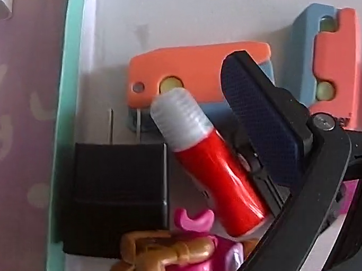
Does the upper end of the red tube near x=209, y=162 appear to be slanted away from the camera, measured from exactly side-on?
nope
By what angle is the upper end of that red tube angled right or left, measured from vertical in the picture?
left by 35°
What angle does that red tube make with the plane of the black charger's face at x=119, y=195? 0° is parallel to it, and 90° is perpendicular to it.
13°
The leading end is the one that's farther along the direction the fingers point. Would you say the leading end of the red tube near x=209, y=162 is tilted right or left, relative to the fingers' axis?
left
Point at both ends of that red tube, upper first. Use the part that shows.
x=161, y=92 and x=256, y=230
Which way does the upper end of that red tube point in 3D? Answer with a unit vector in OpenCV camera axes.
(-0.55, -0.83, -0.09)
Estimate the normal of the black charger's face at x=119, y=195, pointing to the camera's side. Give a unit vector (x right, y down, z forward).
(-0.01, -0.15, -0.99)
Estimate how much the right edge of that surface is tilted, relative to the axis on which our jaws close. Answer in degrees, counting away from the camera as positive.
-16
